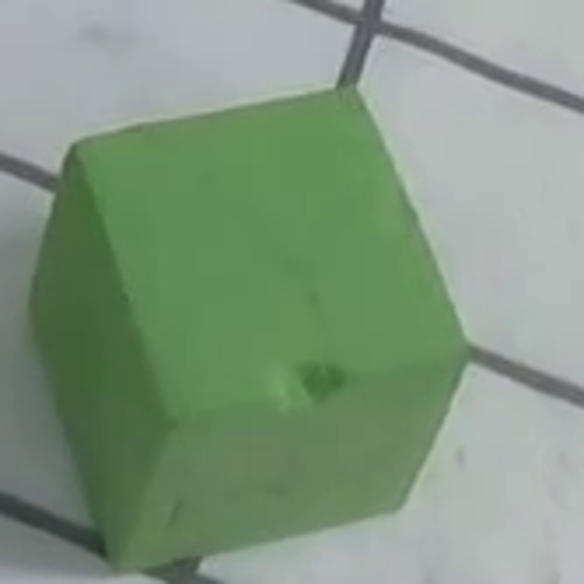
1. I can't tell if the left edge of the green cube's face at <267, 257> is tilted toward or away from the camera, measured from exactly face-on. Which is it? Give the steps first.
Normal (right, down, forward): x=0.20, y=-0.50, z=-0.84
Result: toward
